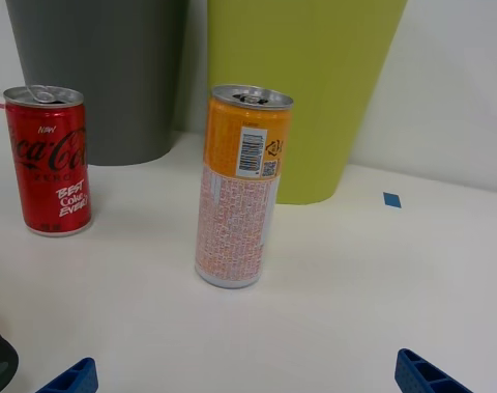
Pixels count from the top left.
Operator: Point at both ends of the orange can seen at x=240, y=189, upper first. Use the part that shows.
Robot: x=255, y=86 and x=225, y=287
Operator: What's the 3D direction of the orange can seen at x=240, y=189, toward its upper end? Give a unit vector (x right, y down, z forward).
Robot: [0.14, -0.89, -0.44]
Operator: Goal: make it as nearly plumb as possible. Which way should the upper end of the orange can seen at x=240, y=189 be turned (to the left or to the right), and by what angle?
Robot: 0°
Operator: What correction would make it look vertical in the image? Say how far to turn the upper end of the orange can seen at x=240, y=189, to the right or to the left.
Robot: turn it left by 8°
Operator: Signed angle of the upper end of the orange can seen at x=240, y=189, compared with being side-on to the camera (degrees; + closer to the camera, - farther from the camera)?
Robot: 27
